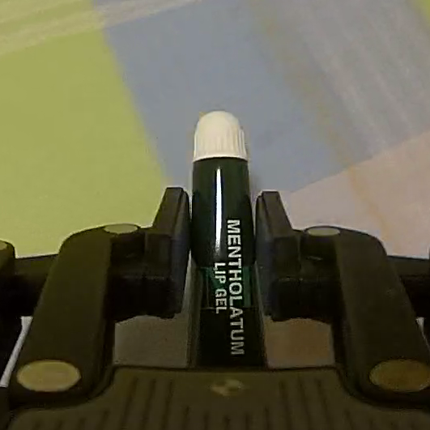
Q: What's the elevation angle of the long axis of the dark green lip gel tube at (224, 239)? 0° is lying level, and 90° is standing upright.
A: 27°
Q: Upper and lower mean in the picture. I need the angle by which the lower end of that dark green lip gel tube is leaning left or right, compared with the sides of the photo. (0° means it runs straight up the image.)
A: right by 4°
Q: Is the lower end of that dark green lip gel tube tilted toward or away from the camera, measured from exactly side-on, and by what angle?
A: toward the camera by 42°
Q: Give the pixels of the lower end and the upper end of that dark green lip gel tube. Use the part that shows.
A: (233, 368) and (216, 110)
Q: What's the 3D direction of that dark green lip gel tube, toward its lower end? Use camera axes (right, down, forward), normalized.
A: [0.04, 0.74, -0.68]
